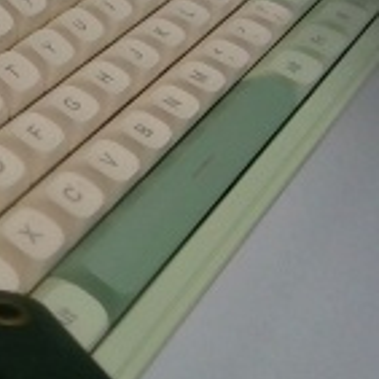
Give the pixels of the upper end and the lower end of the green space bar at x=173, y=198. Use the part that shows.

x=280, y=77 and x=80, y=302

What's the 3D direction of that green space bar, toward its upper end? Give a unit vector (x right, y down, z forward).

[0.37, -0.51, 0.78]

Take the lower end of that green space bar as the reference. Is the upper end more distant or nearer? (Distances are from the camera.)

more distant

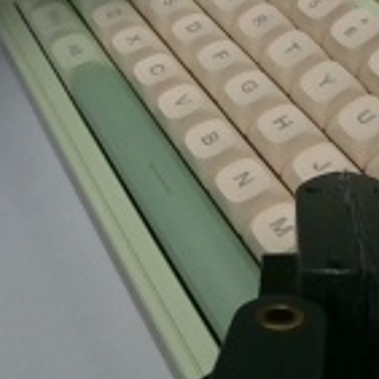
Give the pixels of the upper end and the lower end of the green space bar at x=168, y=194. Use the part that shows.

x=84, y=65 and x=249, y=316

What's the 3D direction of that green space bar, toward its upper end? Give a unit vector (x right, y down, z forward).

[-0.44, -0.65, 0.62]

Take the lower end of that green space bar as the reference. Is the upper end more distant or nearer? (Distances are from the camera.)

more distant

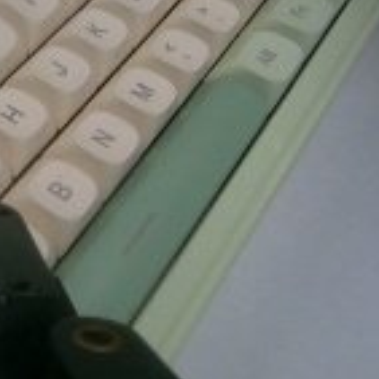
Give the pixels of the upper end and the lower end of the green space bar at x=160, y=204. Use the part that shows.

x=244, y=83 and x=83, y=312

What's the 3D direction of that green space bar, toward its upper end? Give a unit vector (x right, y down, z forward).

[0.38, -0.62, 0.69]

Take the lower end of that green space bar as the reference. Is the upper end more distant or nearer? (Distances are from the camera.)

more distant

